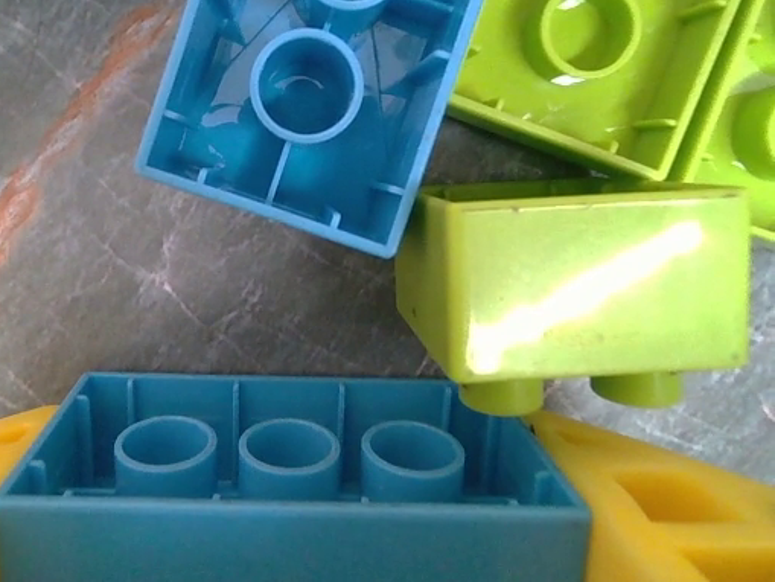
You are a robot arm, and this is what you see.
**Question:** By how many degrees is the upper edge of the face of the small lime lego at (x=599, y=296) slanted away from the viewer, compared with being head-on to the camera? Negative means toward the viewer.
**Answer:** -13

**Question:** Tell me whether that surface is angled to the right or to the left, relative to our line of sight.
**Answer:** right

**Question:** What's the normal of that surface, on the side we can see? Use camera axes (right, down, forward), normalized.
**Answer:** [0.15, 0.21, -0.97]

